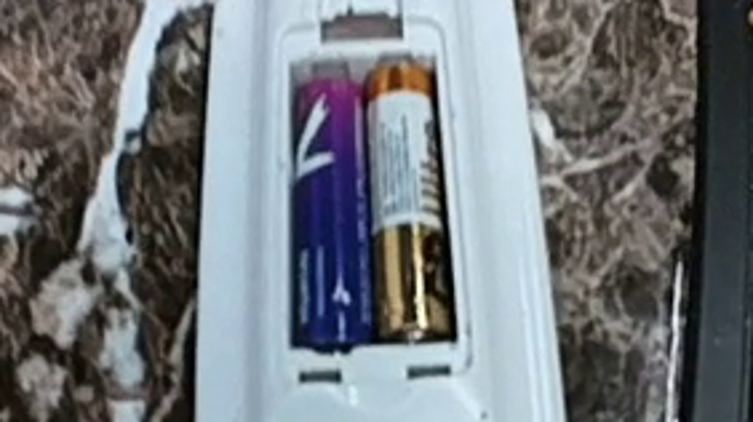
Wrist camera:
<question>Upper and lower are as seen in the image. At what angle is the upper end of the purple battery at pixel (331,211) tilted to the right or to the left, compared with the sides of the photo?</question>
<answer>3° to the left.</answer>
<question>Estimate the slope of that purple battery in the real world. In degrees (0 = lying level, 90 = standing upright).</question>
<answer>1°.</answer>
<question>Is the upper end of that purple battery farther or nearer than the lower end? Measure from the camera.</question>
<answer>Farther.</answer>
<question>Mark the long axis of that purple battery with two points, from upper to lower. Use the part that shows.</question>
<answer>(325,73) and (337,348)</answer>
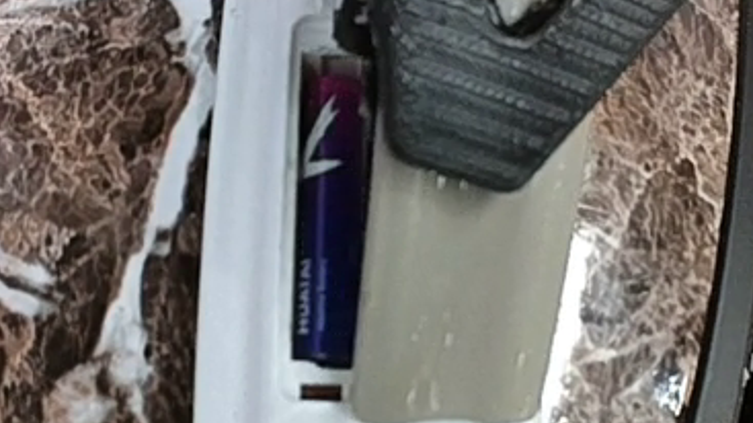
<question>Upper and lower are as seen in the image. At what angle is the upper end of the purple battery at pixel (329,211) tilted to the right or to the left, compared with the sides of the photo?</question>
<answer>4° to the right.</answer>
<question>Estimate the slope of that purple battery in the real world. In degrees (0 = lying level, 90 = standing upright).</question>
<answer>1°.</answer>
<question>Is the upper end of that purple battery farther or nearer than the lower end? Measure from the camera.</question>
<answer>Farther.</answer>
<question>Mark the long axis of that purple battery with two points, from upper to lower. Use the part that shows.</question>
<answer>(341,56) and (318,367)</answer>
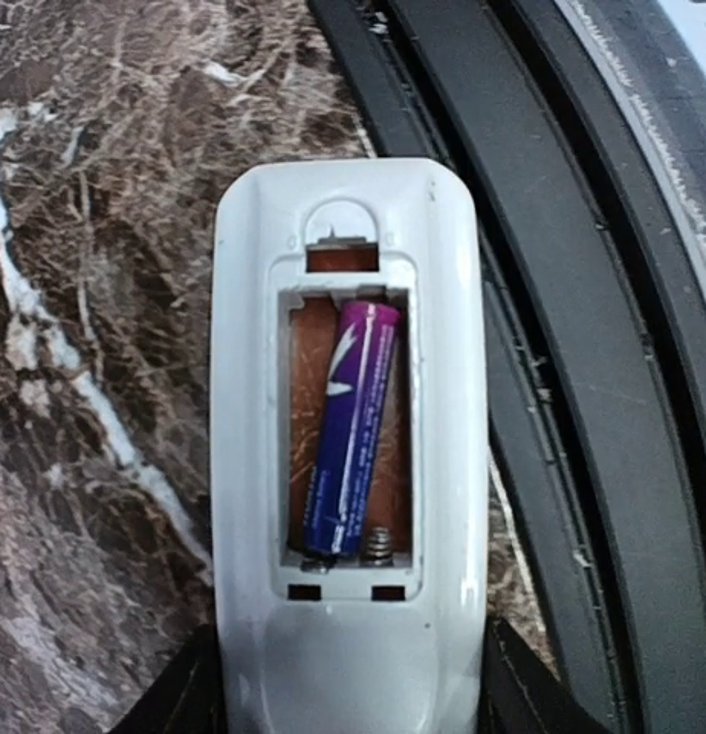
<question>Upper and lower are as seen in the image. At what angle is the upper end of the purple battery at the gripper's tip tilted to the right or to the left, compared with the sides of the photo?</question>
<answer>10° to the right.</answer>
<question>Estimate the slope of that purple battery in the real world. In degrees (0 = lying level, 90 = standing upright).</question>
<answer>5°.</answer>
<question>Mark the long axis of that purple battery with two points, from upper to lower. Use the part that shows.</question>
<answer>(371,302) and (327,555)</answer>
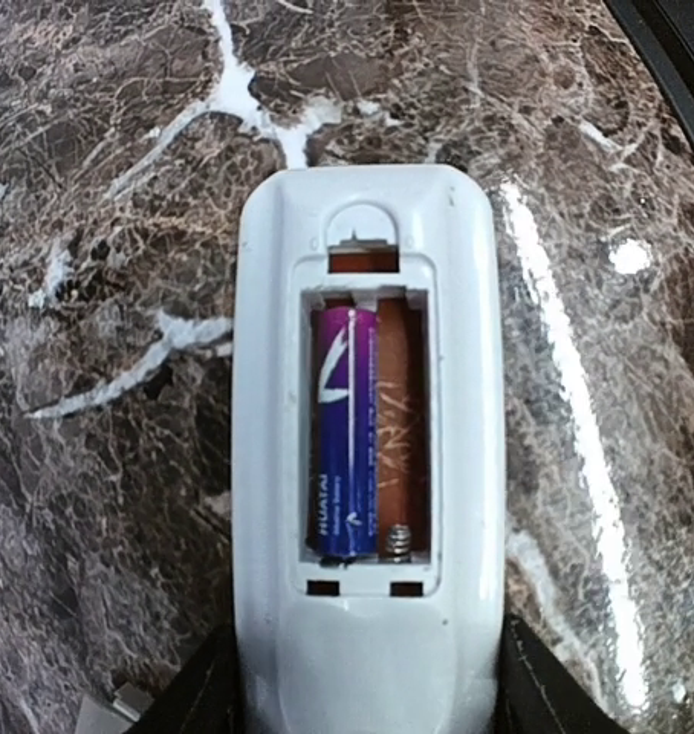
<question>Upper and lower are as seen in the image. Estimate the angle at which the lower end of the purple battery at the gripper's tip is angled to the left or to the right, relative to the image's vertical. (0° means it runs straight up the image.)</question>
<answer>1° to the right.</answer>
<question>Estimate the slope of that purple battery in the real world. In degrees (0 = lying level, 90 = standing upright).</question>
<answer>0°.</answer>
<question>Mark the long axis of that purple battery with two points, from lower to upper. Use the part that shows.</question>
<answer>(348,557) and (345,308)</answer>
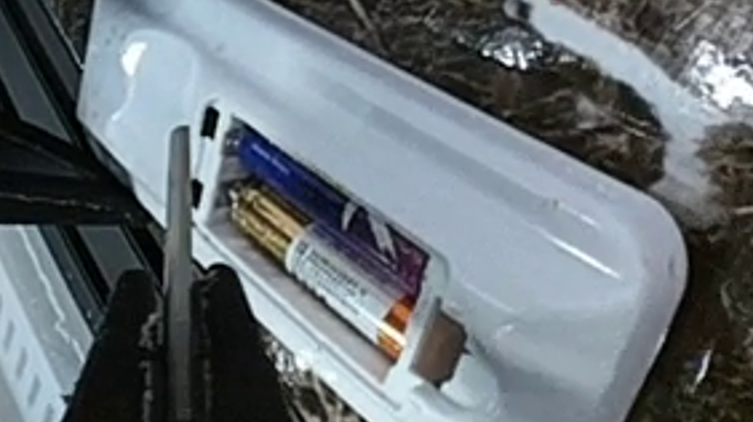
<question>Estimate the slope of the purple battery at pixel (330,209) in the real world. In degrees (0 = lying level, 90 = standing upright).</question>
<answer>6°.</answer>
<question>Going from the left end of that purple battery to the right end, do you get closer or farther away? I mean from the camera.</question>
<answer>Closer.</answer>
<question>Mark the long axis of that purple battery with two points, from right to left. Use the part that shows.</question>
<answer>(429,277) and (233,139)</answer>
